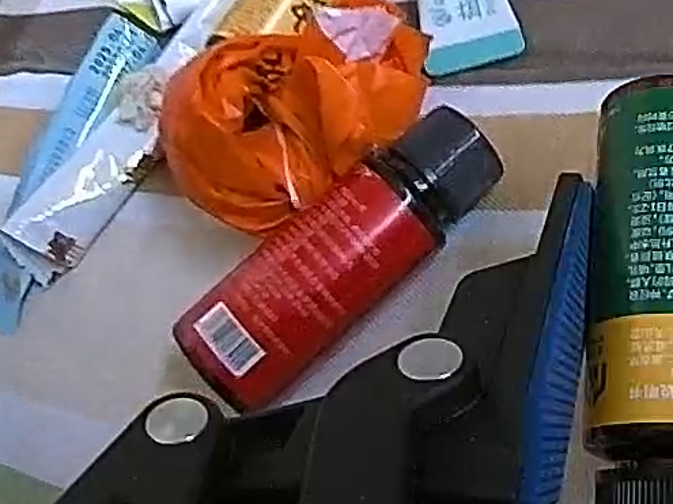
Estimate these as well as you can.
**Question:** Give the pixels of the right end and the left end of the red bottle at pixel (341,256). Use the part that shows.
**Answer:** (480,131) and (205,380)

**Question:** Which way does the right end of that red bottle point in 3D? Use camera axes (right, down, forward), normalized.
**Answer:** [0.74, -0.67, 0.07]

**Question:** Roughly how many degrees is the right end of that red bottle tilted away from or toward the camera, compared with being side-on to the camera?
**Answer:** 4° away from the camera.

